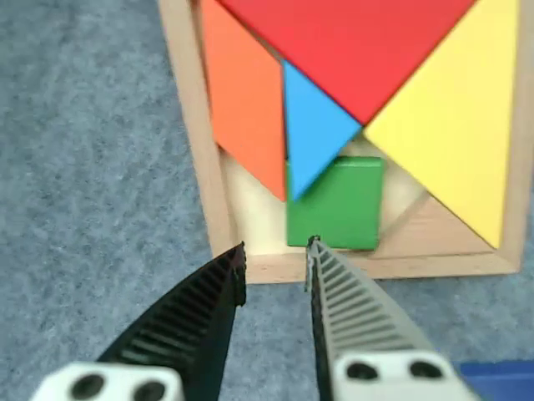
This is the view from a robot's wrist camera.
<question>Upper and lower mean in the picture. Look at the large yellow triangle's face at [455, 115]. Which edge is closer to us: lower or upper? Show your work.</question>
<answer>Normal (right, down, forward): [-0.07, 0.35, -0.93]
Result: upper</answer>
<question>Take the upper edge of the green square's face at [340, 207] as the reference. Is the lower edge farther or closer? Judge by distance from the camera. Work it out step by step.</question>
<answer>Normal (right, down, forward): [-0.08, 0.36, -0.93]
Result: farther</answer>
